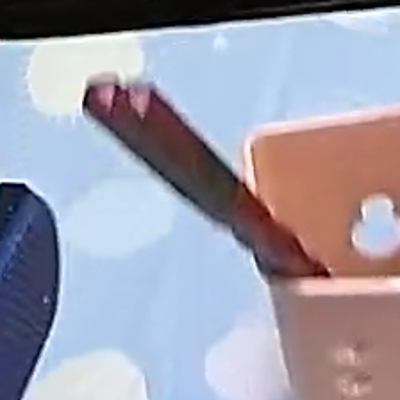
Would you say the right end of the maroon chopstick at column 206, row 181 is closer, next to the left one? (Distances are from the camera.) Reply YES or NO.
NO
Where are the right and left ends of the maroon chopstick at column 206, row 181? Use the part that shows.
column 316, row 284 and column 97, row 74
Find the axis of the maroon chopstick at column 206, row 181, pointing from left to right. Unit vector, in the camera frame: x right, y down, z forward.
x=0.46, y=0.42, z=0.78
